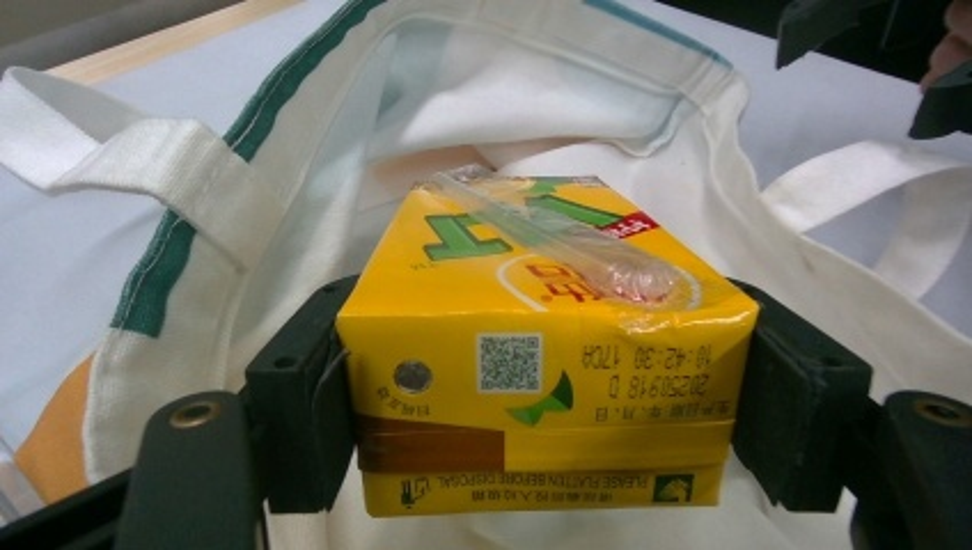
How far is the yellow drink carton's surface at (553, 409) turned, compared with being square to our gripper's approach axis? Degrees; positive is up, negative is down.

-4

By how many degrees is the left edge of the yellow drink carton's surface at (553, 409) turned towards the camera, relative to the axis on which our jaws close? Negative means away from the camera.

-1

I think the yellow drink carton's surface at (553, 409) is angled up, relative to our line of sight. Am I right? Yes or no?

No

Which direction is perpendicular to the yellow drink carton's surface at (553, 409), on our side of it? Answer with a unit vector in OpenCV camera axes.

x=-0.02, y=0.36, z=-0.93

